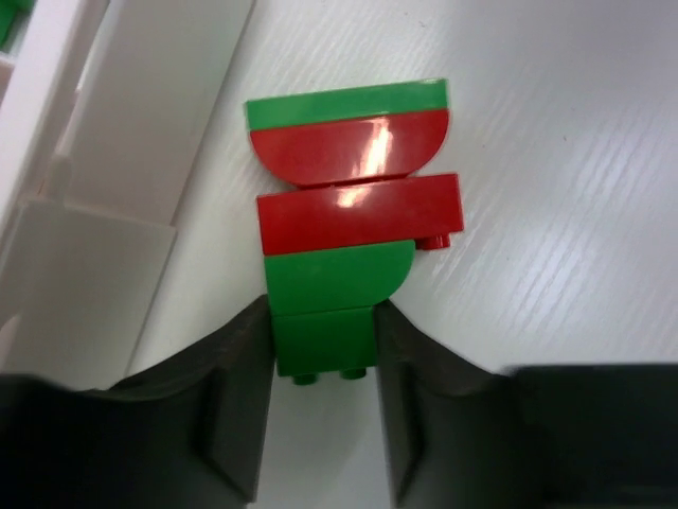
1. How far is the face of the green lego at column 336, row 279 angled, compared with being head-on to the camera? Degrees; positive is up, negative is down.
-7
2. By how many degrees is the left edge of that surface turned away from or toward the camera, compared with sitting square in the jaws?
2° toward the camera
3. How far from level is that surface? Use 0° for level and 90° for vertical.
3°
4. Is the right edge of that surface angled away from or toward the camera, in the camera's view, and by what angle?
1° away from the camera
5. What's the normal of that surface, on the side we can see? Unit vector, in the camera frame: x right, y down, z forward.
(0.03, 0.06, -1.00)
